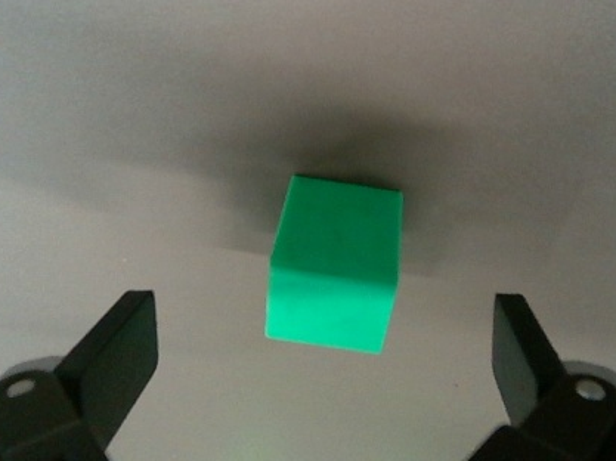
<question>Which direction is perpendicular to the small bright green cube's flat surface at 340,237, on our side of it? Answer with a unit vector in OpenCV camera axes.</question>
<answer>[0.04, -0.62, -0.78]</answer>
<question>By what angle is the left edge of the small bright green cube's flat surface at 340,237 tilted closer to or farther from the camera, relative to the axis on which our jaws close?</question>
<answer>7 deg closer</answer>
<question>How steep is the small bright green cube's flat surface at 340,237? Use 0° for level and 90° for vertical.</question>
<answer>87 deg</answer>
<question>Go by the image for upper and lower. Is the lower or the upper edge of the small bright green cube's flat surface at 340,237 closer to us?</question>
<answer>lower</answer>
